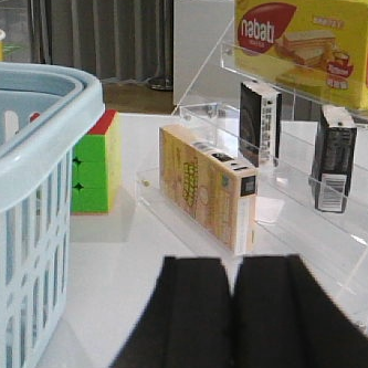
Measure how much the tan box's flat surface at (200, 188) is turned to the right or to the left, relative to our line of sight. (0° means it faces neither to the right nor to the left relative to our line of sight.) Left by 61°.
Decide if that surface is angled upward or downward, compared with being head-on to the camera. Down.
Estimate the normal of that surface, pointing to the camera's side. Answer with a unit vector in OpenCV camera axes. (-0.88, 0.18, -0.45)
